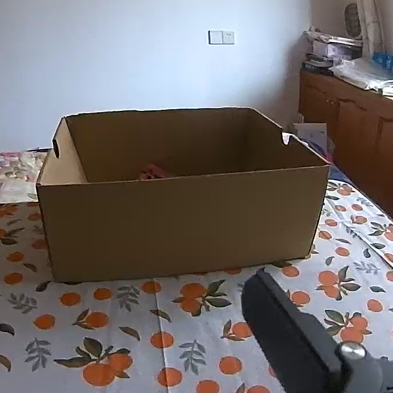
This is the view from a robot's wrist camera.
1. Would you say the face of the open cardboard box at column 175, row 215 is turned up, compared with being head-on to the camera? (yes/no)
no
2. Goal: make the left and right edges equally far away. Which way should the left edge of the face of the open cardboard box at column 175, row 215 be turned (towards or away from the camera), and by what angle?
turn it away from the camera by 13 degrees
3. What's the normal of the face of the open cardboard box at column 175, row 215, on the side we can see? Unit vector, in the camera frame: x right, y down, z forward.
x=0.24, y=0.52, z=-0.82
